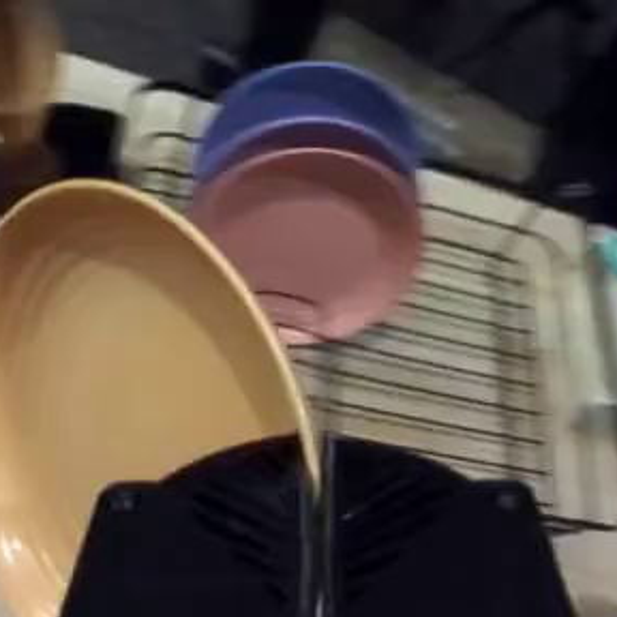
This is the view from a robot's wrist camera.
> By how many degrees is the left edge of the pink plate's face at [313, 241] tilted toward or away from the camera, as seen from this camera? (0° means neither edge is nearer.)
6 degrees toward.
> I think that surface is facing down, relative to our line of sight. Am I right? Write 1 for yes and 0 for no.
1
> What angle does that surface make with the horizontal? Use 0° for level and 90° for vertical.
70 degrees.
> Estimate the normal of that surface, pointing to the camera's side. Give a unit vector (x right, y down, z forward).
x=0.08, y=0.60, z=-0.80
